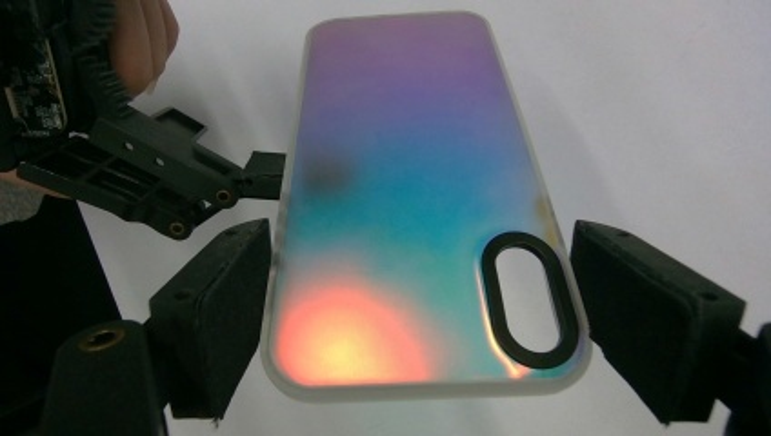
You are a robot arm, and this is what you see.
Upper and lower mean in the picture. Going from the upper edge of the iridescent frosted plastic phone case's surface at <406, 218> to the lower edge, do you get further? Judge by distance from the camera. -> no
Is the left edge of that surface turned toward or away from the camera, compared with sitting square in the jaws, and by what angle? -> away from the camera by 1°
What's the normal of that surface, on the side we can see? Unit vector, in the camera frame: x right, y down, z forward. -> (-0.01, -0.53, -0.85)
